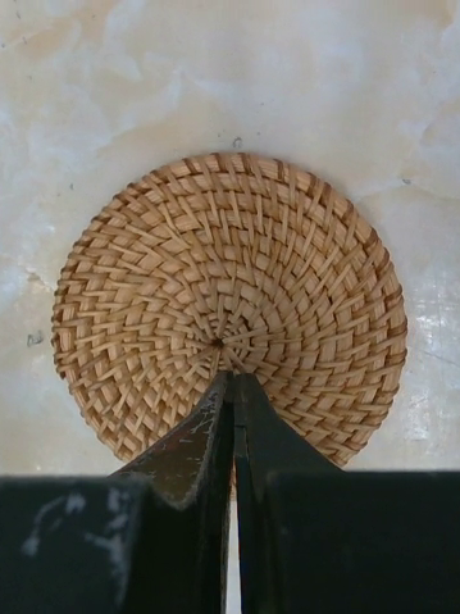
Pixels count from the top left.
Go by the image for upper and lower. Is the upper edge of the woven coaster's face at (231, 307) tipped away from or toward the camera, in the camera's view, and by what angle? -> Toward the camera by 10 degrees.
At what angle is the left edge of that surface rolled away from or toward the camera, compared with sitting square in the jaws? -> Away from the camera by 6 degrees.
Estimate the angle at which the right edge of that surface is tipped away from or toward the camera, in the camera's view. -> Toward the camera by 8 degrees.
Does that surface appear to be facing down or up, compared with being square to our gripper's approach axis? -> Up.
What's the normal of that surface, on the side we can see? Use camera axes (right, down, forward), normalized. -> (-0.14, 0.18, -0.97)
